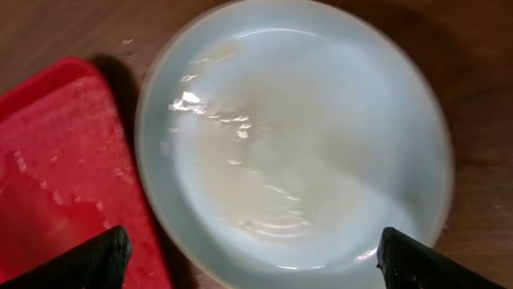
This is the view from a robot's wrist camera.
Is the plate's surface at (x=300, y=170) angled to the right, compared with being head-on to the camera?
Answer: No.
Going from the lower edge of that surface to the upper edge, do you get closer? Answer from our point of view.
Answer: Yes.
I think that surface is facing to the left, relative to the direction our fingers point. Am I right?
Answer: Yes.
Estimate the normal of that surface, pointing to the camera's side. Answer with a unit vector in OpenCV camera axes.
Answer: [-0.37, 0.20, -0.91]
